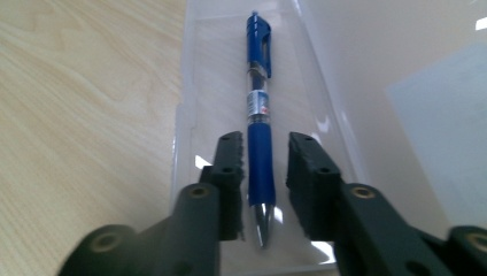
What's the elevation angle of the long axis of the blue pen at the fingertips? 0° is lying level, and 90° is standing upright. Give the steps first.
Ends: upper x=258, y=11; lower x=262, y=247
Axis, lower to upper (right, down, forward): [0.02, -0.86, 0.51]
Up: [-0.05, -0.52, -0.85]
Result: 1°.
